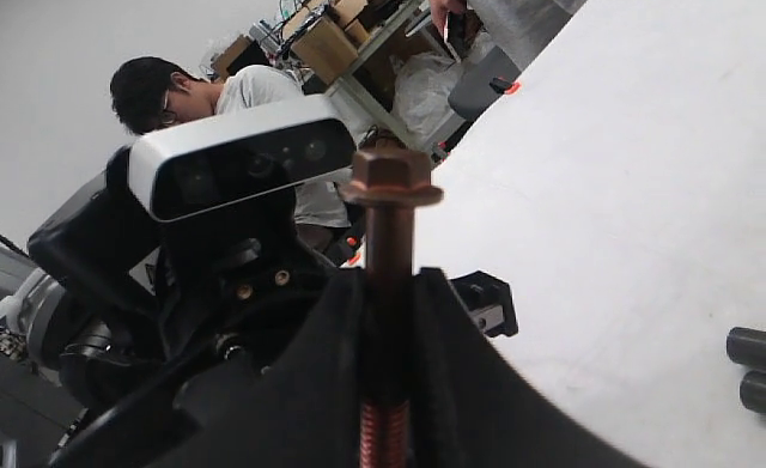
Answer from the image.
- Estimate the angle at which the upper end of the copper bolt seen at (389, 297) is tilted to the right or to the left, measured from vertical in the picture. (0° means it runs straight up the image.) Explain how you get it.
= Ends: upper (393, 148); lower (383, 467)
Result: 2 degrees to the right
